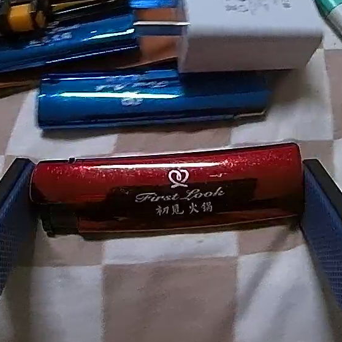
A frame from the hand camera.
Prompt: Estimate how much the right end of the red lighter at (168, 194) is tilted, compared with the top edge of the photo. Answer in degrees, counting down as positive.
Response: -5

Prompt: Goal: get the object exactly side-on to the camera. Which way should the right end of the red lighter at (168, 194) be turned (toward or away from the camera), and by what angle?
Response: Turn it away from the camera by 2°.

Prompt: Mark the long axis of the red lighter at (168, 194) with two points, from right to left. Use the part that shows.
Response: (304, 176) and (31, 201)

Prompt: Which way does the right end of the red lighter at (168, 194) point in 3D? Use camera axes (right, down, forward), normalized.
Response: (1.00, -0.10, -0.01)

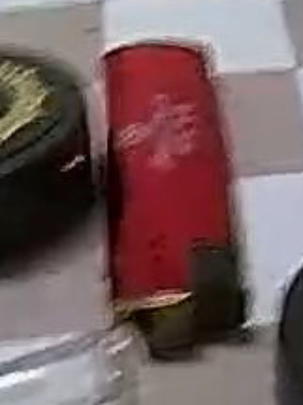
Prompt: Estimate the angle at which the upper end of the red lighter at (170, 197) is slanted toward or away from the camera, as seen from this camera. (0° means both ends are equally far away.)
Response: Away by 52°.

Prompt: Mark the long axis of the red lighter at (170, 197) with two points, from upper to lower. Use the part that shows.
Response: (150, 41) and (187, 355)

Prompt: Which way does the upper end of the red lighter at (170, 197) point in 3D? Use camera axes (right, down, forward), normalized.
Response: (-0.05, -0.63, 0.77)

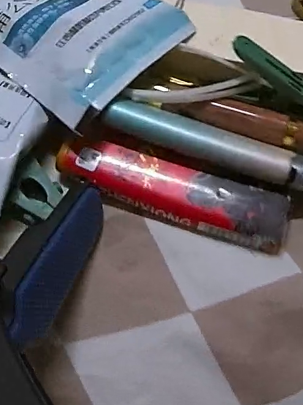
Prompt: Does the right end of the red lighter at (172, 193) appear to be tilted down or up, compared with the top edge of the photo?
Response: Down.

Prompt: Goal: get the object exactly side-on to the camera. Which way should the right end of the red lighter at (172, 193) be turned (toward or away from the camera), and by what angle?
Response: Turn it away from the camera by 2°.

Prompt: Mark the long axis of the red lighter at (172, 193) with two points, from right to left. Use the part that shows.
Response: (288, 230) and (60, 146)

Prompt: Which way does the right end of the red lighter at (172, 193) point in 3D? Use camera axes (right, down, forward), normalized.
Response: (0.93, 0.35, -0.07)

